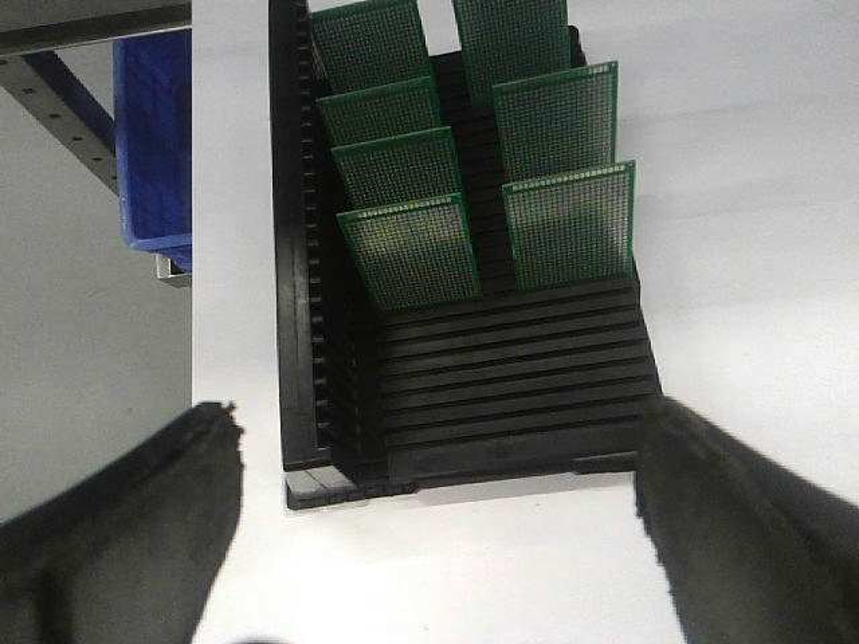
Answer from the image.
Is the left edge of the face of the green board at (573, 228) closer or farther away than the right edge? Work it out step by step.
Normal (right, down, forward): [0.08, 0.80, -0.59]
Result: Closer.

